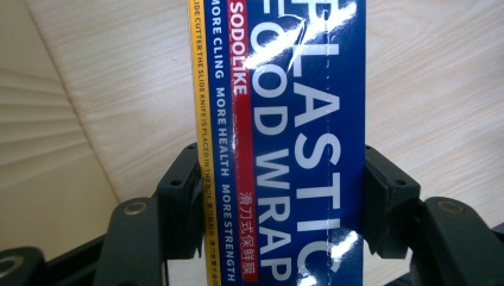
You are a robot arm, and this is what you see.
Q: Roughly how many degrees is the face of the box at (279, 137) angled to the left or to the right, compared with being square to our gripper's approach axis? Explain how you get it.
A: Normal (right, down, forward): x=0.04, y=0.12, z=-0.99
Fingers: x=0.00, y=-0.30, z=0.95
Result: 2° right
